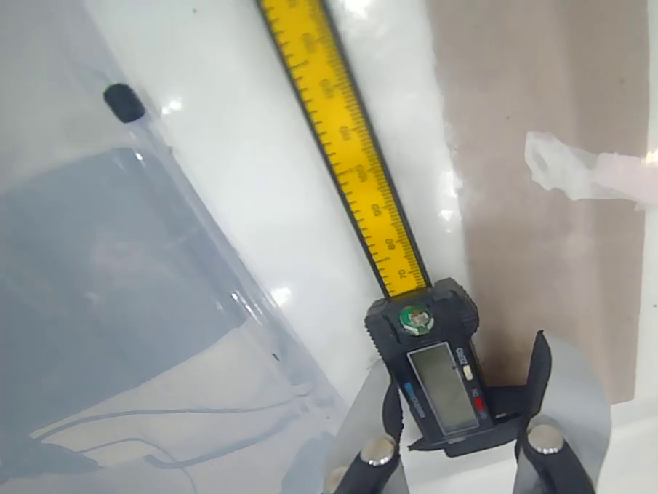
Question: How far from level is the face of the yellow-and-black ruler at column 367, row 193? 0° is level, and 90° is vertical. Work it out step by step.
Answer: Normal (right, down, forward): [-0.17, 0.21, -0.96]
Up: [-0.24, 0.25, -0.94]
Result: 5 degrees

